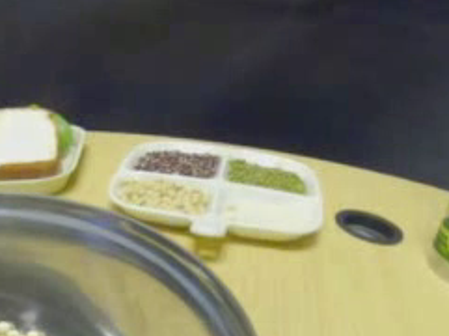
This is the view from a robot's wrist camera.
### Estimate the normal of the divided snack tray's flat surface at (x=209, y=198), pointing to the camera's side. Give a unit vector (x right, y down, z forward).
[0.14, -0.91, -0.39]

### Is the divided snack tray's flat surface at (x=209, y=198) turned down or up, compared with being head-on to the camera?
up

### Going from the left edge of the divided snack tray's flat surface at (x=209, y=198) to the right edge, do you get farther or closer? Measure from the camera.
farther

